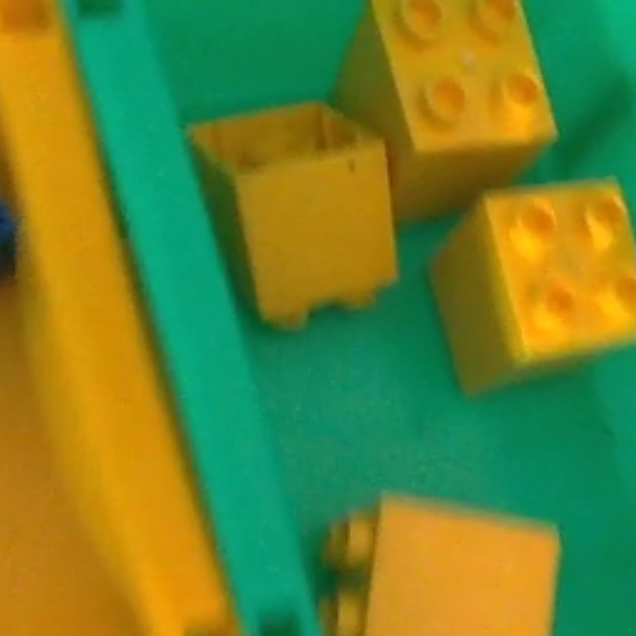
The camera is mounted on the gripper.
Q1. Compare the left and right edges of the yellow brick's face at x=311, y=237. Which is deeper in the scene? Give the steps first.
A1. Normal (right, down, forward): [0.38, 0.39, -0.84]
Result: Right

